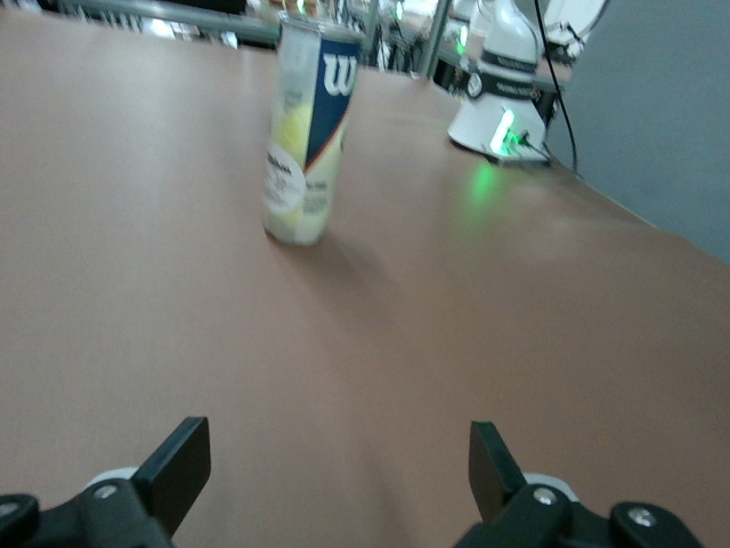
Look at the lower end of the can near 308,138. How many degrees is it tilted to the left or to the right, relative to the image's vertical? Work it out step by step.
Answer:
Ends: lower 293,243; upper 325,20
Result: 8° left
